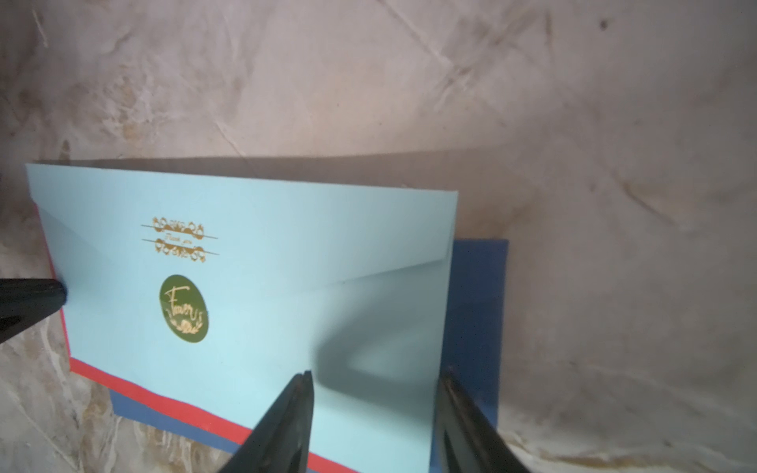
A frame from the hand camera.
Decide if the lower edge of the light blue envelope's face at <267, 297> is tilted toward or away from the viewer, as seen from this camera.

away from the viewer

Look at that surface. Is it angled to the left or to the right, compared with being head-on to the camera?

to the left

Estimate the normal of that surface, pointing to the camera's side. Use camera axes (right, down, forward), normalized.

x=-0.28, y=0.21, z=-0.94

